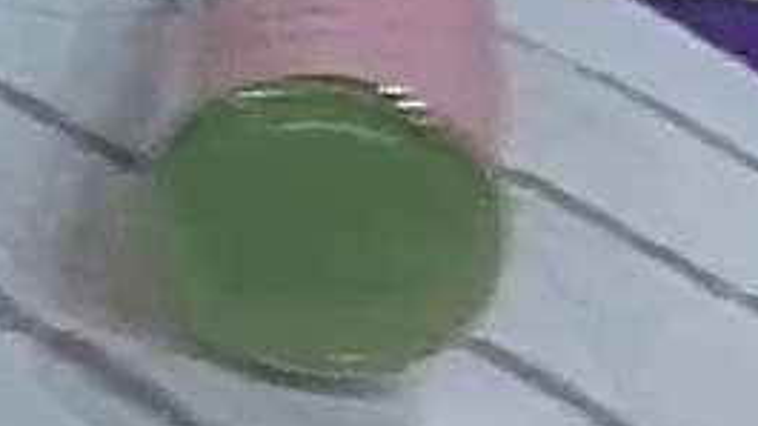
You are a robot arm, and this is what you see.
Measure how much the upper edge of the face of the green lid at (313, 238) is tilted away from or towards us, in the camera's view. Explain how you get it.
Normal (right, down, forward): [0.01, 0.51, -0.86]
Result: towards by 31°
